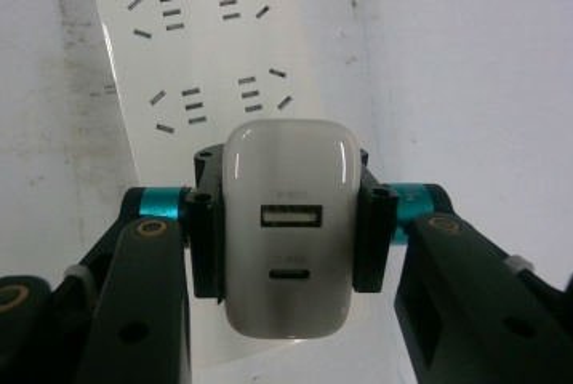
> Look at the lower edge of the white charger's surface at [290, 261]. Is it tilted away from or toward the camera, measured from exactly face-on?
away
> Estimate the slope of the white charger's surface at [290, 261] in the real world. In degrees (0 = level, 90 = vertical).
14 degrees
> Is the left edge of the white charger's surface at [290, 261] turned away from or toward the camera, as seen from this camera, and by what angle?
6 degrees toward
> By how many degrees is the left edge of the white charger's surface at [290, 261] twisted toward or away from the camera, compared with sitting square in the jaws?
1 degree away
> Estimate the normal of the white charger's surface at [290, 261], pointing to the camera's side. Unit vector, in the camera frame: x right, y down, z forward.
x=0.10, y=0.19, z=-0.98
